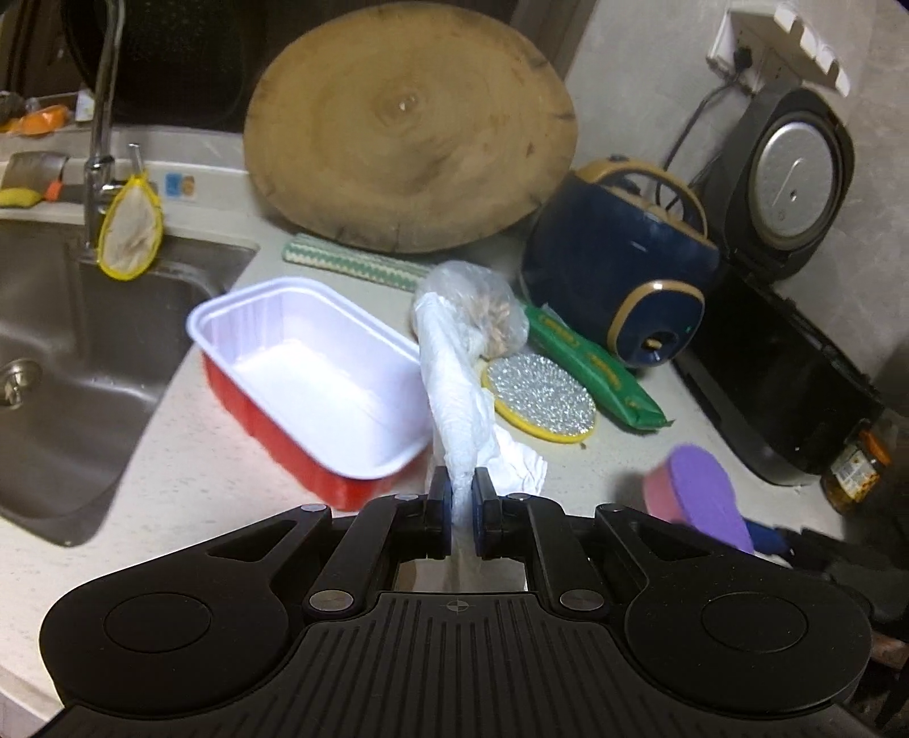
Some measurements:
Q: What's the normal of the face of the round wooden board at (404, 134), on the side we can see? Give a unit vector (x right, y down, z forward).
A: x=0.06, y=0.35, z=-0.93
